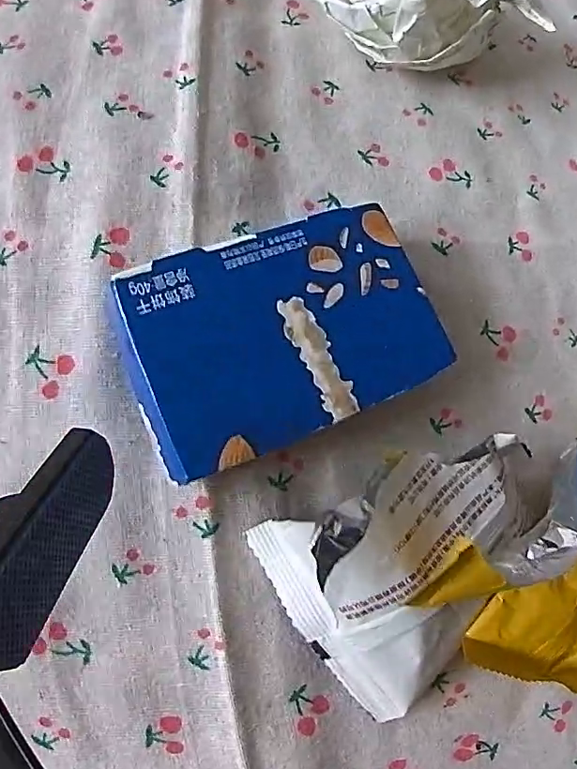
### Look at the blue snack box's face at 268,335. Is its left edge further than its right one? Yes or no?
No

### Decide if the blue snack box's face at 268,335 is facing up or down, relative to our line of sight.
Up

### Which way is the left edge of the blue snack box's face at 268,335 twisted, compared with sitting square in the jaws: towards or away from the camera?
Towards

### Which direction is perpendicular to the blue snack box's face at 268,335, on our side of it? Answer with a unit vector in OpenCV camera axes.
[0.32, -0.19, -0.93]

